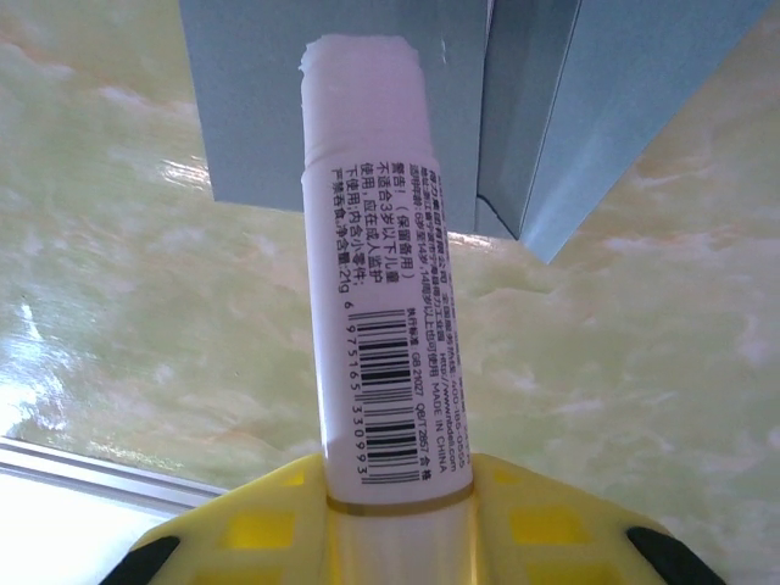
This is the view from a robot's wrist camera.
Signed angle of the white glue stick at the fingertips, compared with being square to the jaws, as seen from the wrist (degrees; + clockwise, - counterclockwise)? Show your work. Ends: upper 362,33; lower 398,513
Axis, lower to upper (right, down, forward): (-0.07, -0.99, 0.09)
Fingers: (0.01, -0.42, 0.91)
Result: -3
